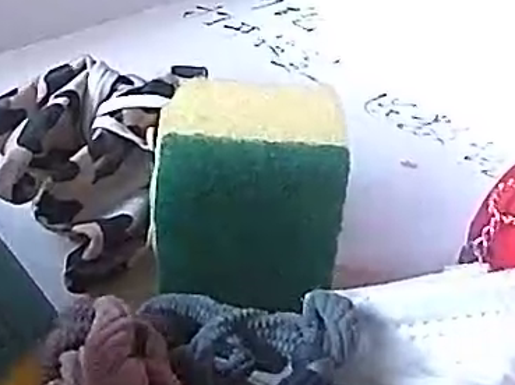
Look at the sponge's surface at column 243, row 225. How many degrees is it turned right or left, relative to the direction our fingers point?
3° left.

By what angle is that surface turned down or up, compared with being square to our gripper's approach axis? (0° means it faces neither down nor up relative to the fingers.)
3° down.

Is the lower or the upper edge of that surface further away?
Lower.

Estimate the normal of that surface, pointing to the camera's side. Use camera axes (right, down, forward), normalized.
[-0.06, 0.57, -0.82]

